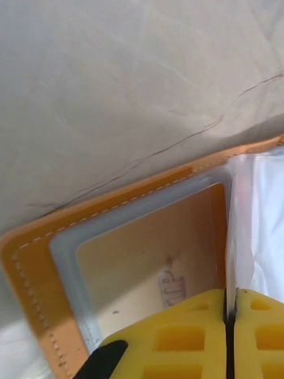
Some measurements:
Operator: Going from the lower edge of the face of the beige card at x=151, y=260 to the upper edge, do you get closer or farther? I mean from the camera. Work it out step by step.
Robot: Normal (right, down, forward): (0.45, 0.25, -0.86)
Result: closer
